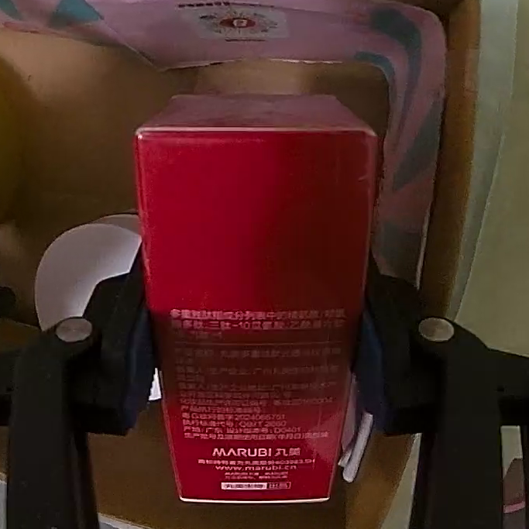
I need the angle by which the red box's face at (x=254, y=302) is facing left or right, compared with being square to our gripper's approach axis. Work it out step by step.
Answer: Normal (right, down, forward): x=0.03, y=0.43, z=-0.90
Fingers: x=-0.02, y=-0.54, z=0.84
Result: 0°
